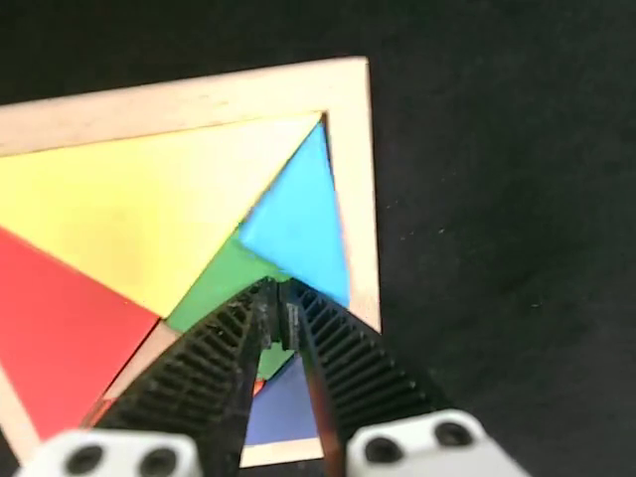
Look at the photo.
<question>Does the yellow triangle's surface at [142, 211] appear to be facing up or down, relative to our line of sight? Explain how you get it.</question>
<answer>Normal (right, down, forward): (0.06, 0.41, -0.91)
Result: down</answer>
